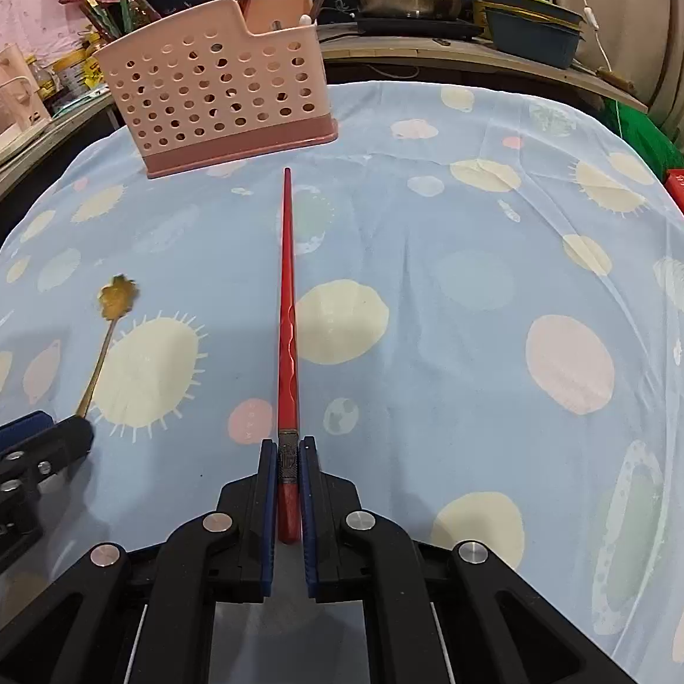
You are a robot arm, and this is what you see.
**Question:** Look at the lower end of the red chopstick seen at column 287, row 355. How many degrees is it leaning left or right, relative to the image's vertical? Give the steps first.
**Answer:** Ends: lower column 288, row 543; upper column 287, row 168
Result: 0°

